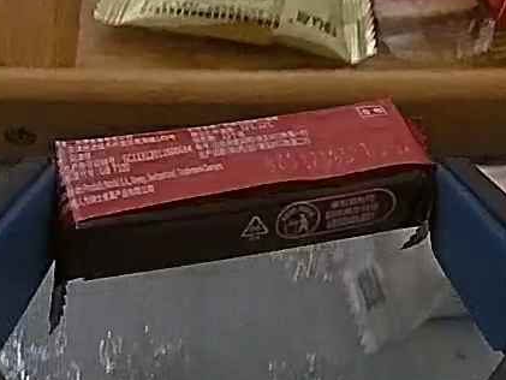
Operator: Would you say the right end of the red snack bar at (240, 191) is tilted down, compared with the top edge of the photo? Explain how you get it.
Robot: Ends: right (428, 151); left (50, 224)
Result: Nope.
